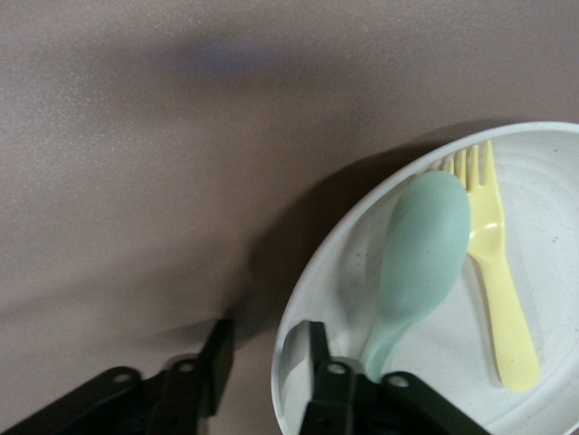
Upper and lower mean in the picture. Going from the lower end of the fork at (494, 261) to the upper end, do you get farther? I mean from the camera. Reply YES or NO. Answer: NO
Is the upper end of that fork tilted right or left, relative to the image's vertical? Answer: Left.
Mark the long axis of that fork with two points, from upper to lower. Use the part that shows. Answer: (470, 145) and (520, 390)
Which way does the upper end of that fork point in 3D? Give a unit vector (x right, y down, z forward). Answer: [-0.41, -0.82, -0.41]
